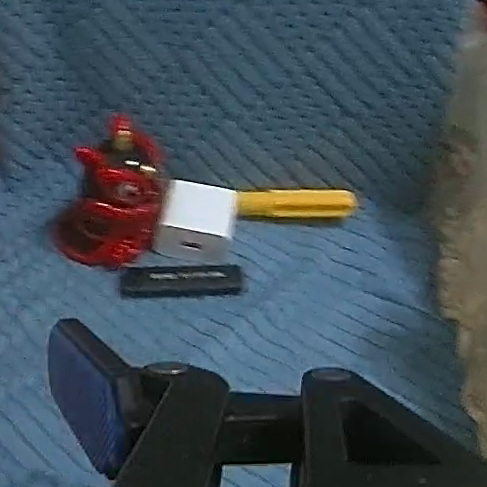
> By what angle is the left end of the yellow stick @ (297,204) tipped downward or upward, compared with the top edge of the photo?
upward by 1 deg
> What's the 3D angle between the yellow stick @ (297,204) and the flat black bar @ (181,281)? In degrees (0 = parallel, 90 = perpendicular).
11 deg
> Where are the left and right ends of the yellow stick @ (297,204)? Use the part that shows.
(238,203) and (355,205)
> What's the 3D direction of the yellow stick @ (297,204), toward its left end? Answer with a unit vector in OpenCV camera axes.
x=-1.00, y=-0.03, z=-0.07
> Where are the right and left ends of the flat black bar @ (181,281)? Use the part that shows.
(244,277) and (118,284)
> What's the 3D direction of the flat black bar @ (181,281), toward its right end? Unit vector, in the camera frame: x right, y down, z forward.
x=0.97, y=-0.05, z=0.25
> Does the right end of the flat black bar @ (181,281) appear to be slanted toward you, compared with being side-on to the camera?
no
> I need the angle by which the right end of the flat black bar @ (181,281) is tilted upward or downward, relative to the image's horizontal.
upward by 3 deg
